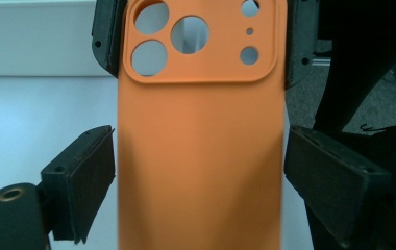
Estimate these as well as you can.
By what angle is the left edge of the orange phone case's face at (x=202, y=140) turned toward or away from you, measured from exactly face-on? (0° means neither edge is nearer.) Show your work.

Normal (right, down, forward): x=-0.03, y=0.04, z=-1.00
Result: away from me by 1 deg

